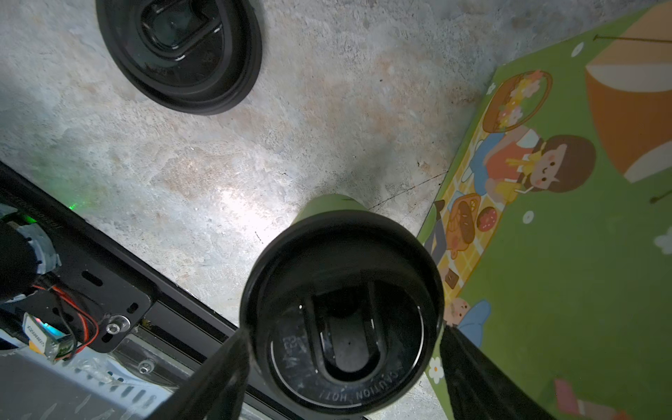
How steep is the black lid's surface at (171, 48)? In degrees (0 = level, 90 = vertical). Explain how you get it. Normal (right, down, forward): [0.13, 0.32, -0.94]
Up: [0.07, 0.27, -0.96]
Result: 4°
